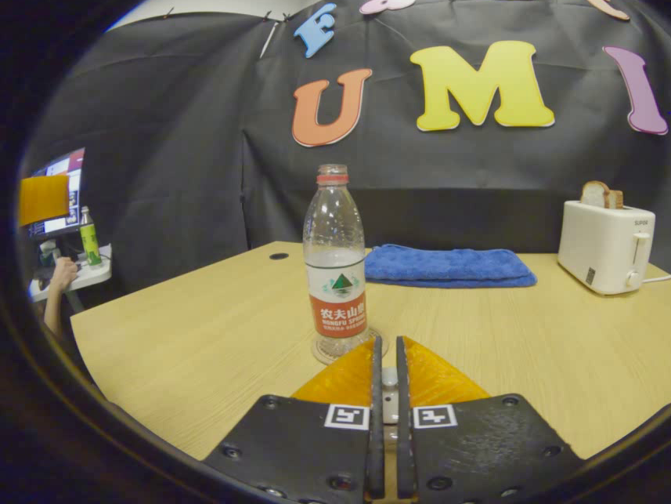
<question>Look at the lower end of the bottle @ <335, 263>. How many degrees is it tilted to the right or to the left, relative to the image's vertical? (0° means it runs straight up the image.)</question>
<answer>3 degrees right</answer>
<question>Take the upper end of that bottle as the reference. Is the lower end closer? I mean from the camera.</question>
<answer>No</answer>
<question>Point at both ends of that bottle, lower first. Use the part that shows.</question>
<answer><343, 361> and <333, 164></answer>
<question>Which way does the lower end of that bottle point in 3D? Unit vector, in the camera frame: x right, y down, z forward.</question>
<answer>[0.04, 0.98, 0.21]</answer>
